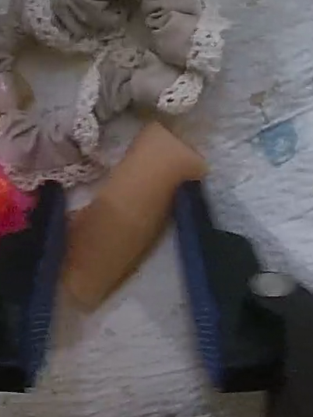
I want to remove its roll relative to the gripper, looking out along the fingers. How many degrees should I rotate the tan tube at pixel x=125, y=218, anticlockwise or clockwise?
turn it anticlockwise by 28°
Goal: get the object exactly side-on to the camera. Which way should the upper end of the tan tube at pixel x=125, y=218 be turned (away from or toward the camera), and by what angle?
turn it away from the camera by 16°
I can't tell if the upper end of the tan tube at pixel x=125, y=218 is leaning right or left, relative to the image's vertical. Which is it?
right
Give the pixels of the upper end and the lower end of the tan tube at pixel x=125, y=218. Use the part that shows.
x=173, y=131 and x=76, y=303
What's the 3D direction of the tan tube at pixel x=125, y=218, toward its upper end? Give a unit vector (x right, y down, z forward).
x=0.47, y=-0.85, z=-0.22
